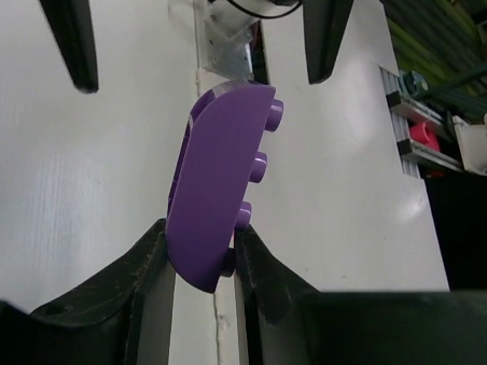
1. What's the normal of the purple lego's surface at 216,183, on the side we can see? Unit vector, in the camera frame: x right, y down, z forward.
x=0.13, y=0.27, z=-0.95
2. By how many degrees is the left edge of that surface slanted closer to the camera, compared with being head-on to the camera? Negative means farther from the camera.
4
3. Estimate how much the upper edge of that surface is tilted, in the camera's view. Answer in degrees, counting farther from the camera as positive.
-16
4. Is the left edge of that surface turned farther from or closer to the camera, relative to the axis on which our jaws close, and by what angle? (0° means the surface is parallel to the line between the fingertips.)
closer to the camera by 5 degrees
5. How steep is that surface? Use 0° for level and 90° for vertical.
49 degrees
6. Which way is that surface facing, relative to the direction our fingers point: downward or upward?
upward
